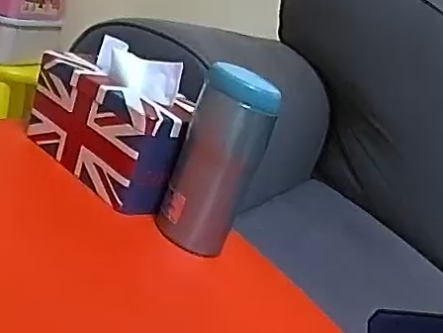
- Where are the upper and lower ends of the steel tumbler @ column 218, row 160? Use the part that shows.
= column 250, row 71 and column 182, row 249
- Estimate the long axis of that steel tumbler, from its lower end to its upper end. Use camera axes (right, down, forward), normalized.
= x=0.39, y=-0.88, z=-0.29
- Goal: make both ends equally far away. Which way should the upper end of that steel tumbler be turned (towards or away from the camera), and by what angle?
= turn it away from the camera by 17 deg
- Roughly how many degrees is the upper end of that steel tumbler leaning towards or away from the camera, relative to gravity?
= 0 deg
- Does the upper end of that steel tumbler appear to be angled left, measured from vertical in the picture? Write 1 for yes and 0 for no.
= 0
